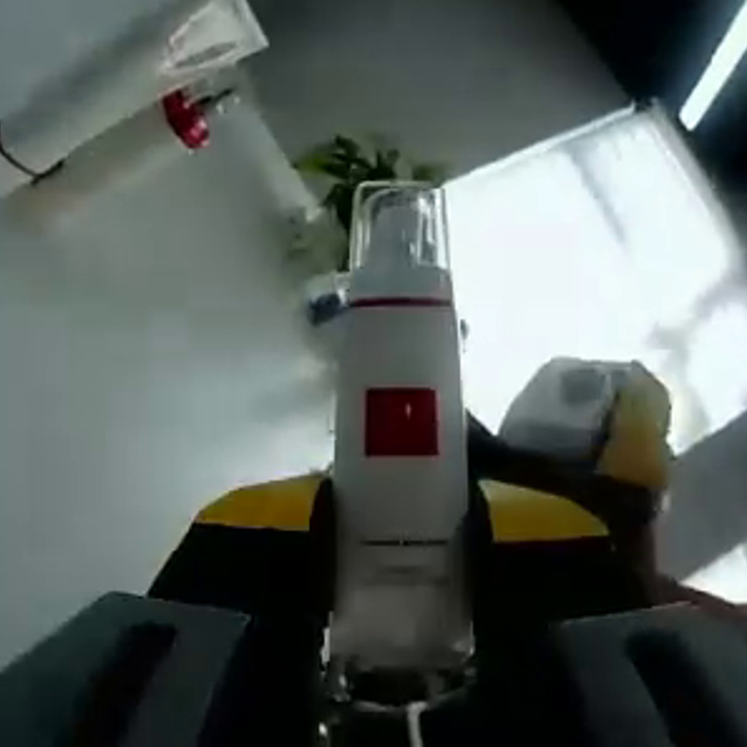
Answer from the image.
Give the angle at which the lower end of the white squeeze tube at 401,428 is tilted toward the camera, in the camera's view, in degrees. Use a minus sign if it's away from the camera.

20

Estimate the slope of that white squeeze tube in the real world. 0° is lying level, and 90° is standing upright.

21 degrees

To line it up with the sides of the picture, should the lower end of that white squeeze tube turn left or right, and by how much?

turn it 1 degree right

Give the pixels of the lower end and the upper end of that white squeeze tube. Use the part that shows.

397,668 and 406,184

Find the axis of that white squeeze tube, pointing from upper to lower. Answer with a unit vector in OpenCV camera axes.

x=-0.04, y=0.92, z=-0.38

